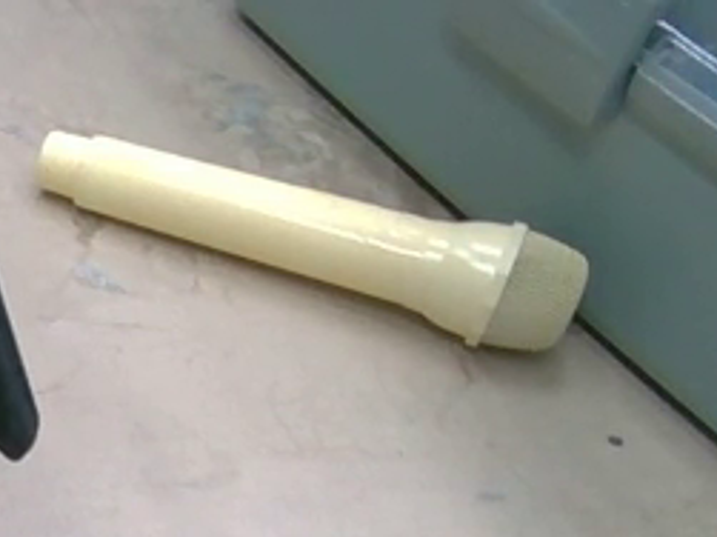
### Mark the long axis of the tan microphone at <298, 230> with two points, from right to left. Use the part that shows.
<575, 308> and <39, 158>

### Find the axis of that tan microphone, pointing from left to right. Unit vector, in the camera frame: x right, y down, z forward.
[0.94, 0.32, -0.09]

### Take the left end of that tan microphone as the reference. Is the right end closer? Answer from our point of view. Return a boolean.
True

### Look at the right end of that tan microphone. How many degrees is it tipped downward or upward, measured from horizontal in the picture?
Downward by 16 degrees

